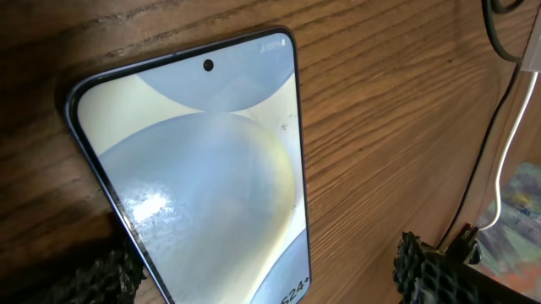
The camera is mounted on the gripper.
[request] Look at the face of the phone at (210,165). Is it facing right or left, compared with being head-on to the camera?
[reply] Right
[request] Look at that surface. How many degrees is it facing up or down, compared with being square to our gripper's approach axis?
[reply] 2 degrees up
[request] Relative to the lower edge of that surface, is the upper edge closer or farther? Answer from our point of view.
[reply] Closer
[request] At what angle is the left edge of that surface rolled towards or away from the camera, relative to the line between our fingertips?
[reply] 38 degrees towards
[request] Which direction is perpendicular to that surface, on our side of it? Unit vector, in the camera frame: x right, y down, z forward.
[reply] (0.62, 0.33, -0.72)
